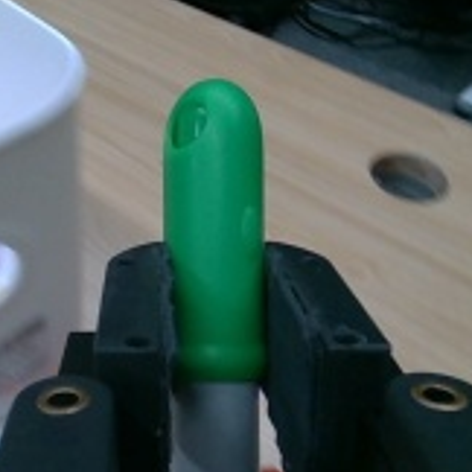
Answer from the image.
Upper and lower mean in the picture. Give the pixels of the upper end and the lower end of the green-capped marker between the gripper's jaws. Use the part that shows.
215,79 and 219,380
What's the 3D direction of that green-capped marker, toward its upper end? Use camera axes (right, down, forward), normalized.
x=-0.02, y=-1.00, z=0.08
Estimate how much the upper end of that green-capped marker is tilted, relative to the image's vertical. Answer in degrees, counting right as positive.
-1
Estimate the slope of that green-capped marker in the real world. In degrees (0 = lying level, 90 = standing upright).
41°.
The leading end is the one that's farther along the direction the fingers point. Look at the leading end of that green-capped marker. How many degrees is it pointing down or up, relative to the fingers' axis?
69° up.
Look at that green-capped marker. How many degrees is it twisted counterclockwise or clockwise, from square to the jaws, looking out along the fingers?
1° counterclockwise.
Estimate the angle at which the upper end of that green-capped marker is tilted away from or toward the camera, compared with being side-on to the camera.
5° away from the camera.
